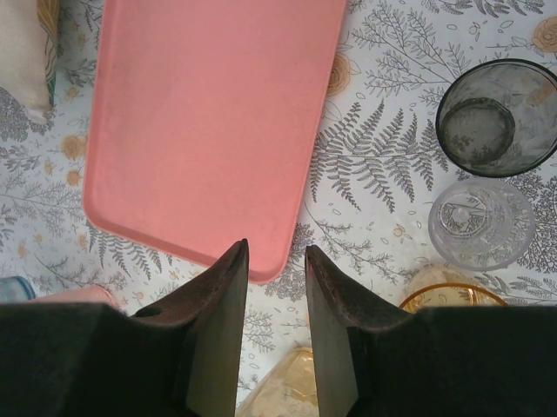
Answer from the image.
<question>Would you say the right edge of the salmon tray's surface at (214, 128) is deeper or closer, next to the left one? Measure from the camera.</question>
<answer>closer</answer>
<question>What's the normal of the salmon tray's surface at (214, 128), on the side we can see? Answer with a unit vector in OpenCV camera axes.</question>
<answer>(-0.33, 0.10, -0.94)</answer>
